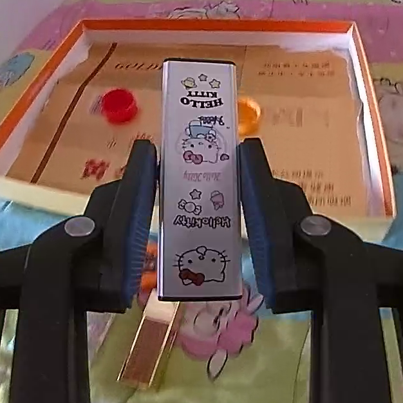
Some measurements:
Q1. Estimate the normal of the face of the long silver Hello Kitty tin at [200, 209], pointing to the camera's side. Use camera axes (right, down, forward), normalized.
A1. x=0.06, y=-0.16, z=-0.98

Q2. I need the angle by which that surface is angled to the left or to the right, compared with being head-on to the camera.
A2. right by 3°

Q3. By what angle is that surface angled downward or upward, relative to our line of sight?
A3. up by 8°

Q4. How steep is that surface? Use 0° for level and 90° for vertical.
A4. 26°

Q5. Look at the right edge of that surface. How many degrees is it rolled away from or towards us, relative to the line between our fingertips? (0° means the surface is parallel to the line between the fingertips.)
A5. away by 3°

